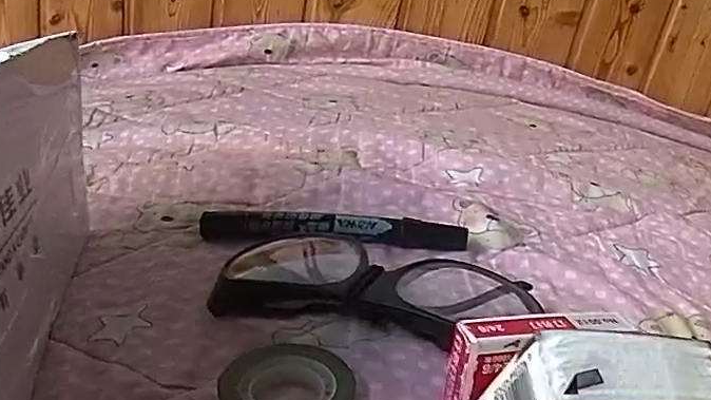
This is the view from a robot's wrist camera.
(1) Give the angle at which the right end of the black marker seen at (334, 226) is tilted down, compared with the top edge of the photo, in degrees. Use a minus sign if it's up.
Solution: 3
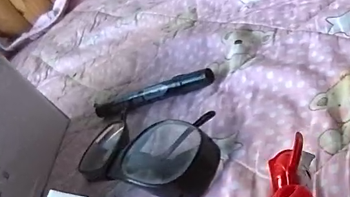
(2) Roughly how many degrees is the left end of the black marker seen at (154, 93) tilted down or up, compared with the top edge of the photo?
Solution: 19 degrees down
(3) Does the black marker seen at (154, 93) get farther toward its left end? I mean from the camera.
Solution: yes
